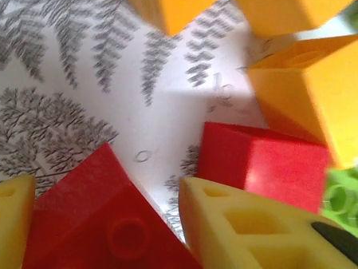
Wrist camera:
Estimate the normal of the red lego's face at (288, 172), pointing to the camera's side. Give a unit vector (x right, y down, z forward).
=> [0.39, 0.20, -0.90]
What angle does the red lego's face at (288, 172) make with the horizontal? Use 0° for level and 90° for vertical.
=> 2°.
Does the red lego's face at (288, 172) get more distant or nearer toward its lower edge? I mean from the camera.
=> More distant.
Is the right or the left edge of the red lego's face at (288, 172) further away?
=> Right.
